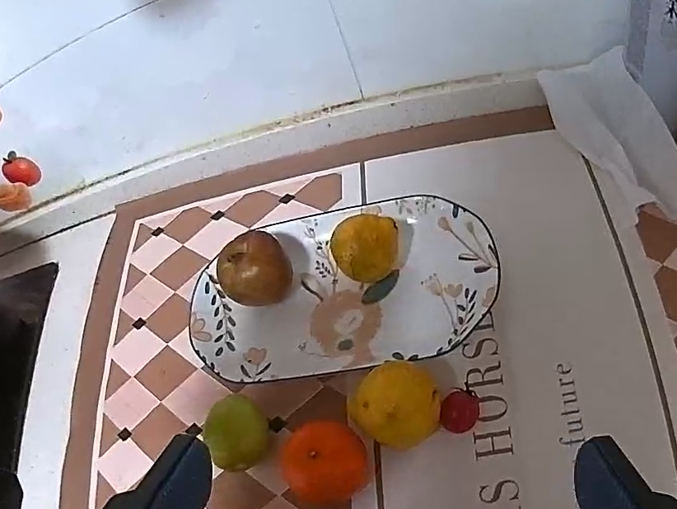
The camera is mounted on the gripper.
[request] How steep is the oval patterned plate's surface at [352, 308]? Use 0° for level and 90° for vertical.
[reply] 1 deg
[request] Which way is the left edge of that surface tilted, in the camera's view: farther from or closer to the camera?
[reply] farther
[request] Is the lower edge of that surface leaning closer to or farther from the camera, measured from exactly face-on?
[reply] closer
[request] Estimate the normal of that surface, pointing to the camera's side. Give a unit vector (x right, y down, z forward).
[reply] x=-0.30, y=-0.55, z=-0.78
